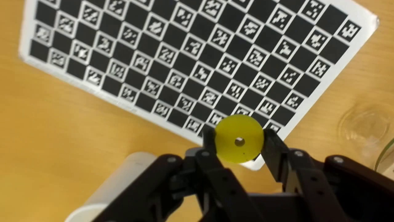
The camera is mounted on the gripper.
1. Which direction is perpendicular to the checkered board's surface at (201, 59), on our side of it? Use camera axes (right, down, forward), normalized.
x=-0.08, y=0.43, z=-0.90
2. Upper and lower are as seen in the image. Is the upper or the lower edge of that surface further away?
the lower edge
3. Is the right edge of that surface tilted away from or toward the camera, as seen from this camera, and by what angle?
3 degrees toward the camera
